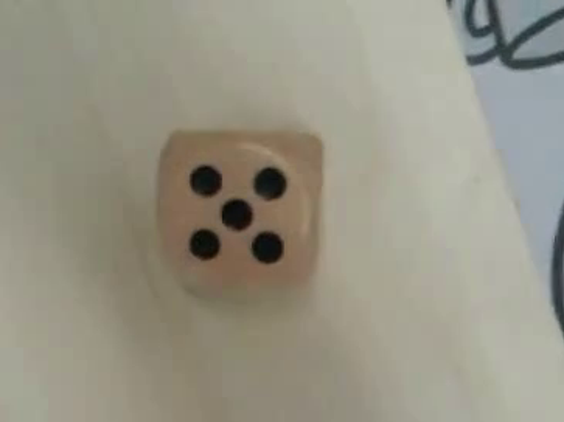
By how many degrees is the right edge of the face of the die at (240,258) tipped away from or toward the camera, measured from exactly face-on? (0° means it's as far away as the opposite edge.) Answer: Toward by 6 degrees
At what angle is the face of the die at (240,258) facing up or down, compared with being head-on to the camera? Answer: Down by 7 degrees
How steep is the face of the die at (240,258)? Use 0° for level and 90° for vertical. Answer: 1 degree
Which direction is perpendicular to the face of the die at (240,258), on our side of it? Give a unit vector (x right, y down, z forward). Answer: [-0.04, 0.05, -1.00]
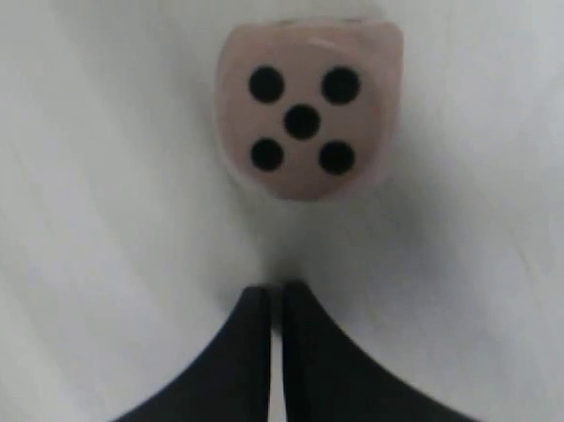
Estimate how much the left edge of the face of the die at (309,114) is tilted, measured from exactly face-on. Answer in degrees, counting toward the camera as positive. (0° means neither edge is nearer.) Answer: -7
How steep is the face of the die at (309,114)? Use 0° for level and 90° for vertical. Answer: 1 degree
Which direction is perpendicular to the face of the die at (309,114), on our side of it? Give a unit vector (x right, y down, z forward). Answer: [-0.17, 0.35, -0.92]
